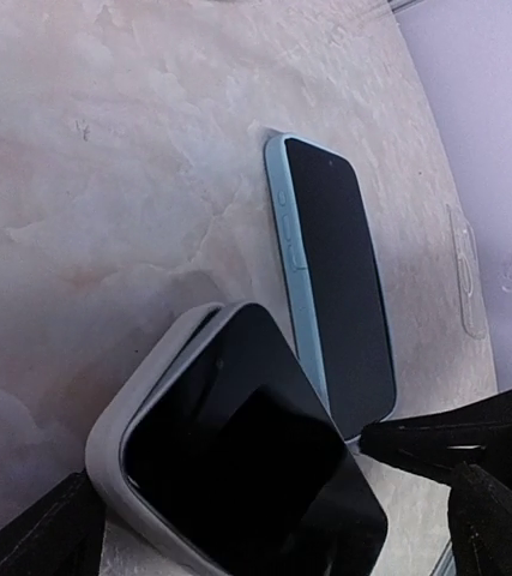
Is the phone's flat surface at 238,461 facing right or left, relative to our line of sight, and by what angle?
48° right

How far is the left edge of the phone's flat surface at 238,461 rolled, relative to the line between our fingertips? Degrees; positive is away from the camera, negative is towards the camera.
-53

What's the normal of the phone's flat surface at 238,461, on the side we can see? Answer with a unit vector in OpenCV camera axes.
(0.77, -0.20, -0.61)

